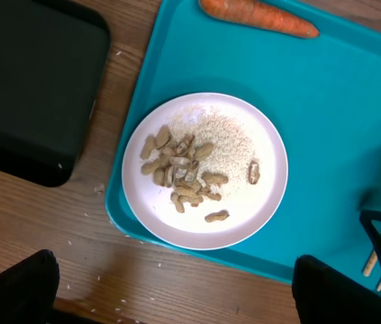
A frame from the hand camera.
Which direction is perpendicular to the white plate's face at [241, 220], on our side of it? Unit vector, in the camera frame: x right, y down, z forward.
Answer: [0.02, 0.29, -0.96]
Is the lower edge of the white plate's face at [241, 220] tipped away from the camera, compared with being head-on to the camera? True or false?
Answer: True.
